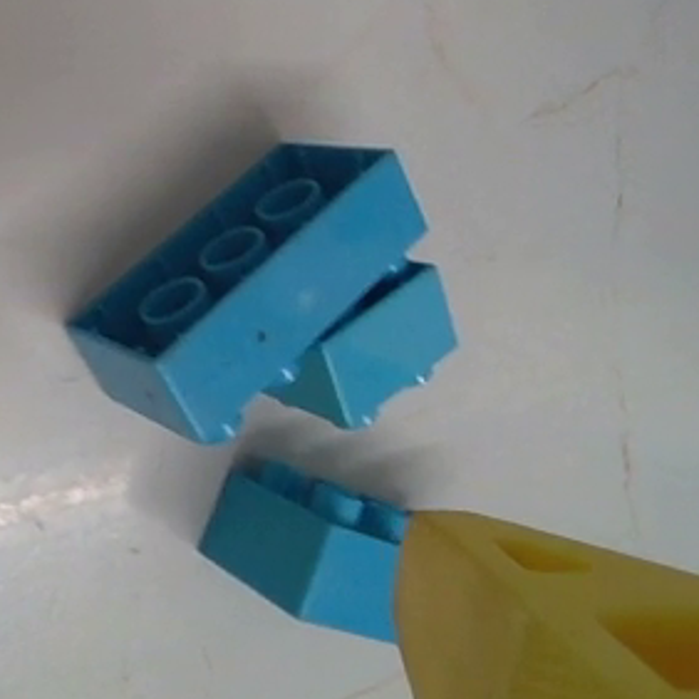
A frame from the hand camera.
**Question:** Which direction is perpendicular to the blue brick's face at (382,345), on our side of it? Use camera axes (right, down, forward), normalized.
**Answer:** x=0.70, y=0.22, z=-0.68

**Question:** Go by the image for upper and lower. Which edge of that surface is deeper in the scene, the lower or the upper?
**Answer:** lower

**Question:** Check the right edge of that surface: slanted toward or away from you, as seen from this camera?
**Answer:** away

